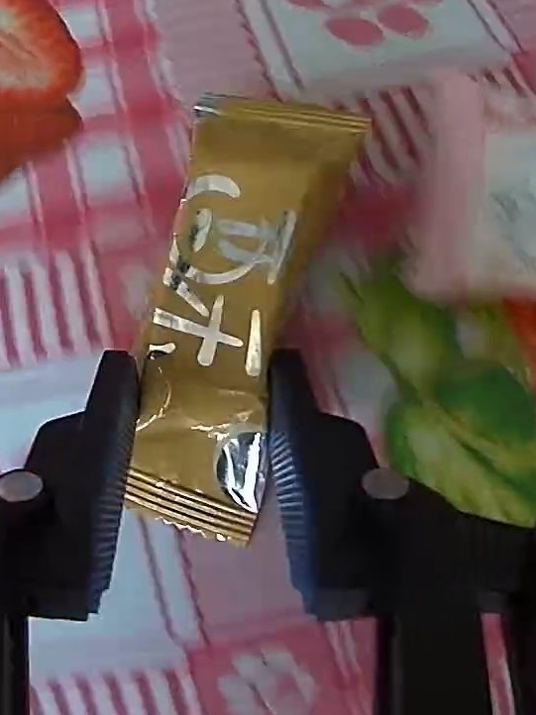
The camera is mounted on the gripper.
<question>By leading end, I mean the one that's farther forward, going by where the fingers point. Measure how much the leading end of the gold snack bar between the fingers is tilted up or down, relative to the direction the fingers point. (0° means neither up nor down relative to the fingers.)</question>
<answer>Up by 67°.</answer>
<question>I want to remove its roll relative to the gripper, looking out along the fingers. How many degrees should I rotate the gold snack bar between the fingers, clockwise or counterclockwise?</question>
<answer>Turn it counterclockwise by 15°.</answer>
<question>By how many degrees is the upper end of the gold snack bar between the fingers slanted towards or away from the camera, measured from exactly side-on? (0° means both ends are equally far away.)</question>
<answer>0°.</answer>
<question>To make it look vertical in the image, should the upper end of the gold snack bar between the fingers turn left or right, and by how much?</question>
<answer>Turn it left by 14°.</answer>
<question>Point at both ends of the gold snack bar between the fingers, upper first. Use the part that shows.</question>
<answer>x=276, y=96 and x=171, y=527</answer>
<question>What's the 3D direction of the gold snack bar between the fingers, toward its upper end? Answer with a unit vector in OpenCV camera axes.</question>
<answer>x=0.23, y=-0.97, z=-0.06</answer>
